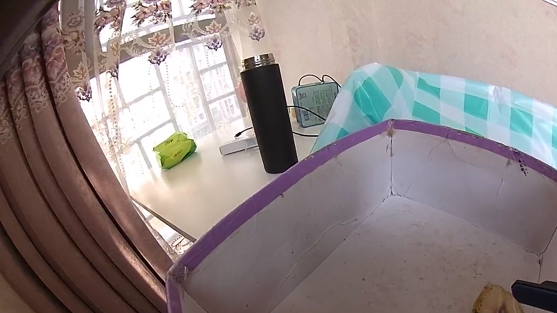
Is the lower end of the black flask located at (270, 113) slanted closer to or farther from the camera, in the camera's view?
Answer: farther
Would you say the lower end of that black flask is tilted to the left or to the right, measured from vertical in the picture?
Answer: right
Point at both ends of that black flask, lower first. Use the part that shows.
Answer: (281, 172) and (259, 55)
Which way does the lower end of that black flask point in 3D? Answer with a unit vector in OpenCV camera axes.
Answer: (0.20, 0.92, 0.33)
